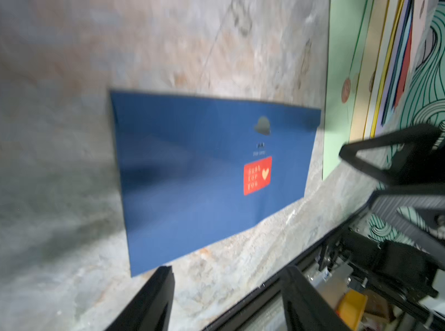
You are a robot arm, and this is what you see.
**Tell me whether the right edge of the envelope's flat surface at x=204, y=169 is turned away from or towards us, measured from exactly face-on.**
Away

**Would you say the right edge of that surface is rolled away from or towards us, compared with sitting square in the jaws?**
Away

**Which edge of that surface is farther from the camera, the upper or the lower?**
Lower

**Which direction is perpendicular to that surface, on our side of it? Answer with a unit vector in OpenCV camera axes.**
(0.61, 0.27, -0.75)

